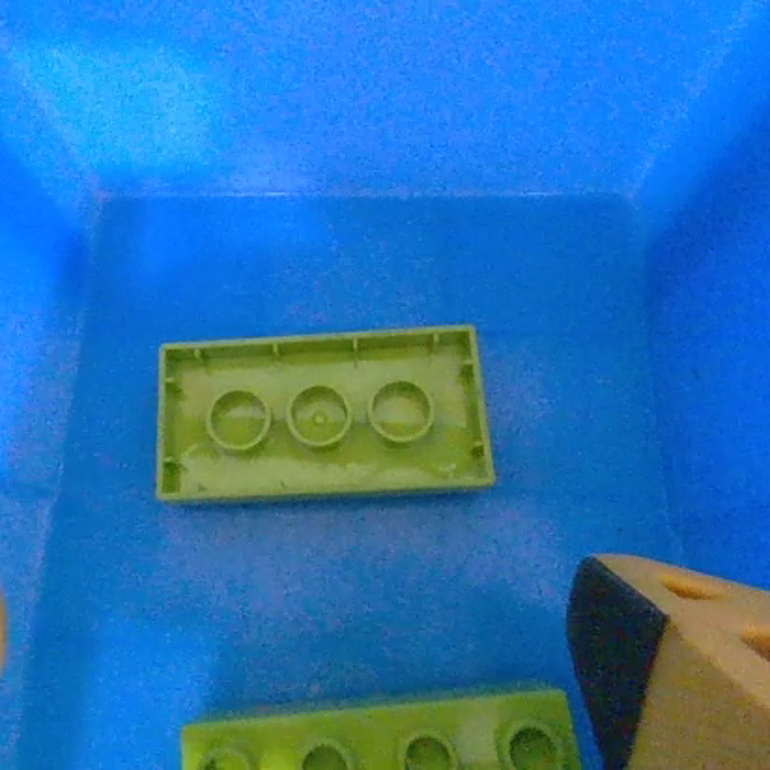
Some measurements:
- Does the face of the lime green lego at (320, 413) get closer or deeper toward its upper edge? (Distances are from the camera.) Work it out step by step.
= Normal (right, down, forward): [0.03, -0.25, -0.97]
Result: deeper
